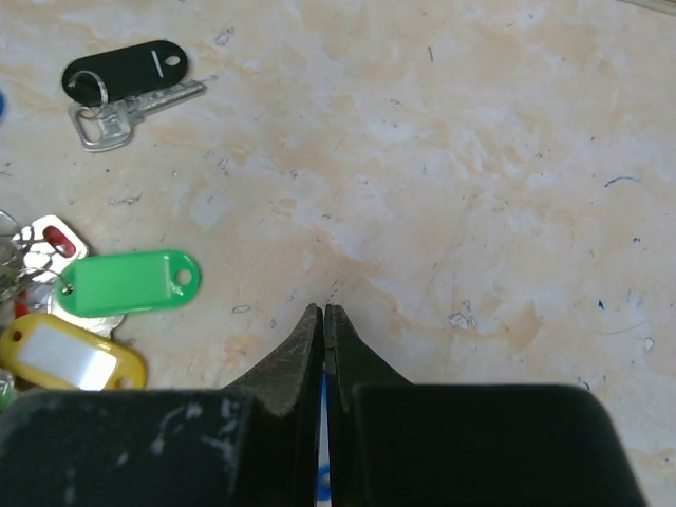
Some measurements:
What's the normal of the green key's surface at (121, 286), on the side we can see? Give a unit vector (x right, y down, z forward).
[0.21, -0.19, -0.96]

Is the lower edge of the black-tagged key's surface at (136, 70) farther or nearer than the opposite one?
nearer

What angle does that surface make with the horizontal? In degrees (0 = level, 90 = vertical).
6°

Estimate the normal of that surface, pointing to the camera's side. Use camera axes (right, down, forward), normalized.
[0.20, -0.24, -0.95]

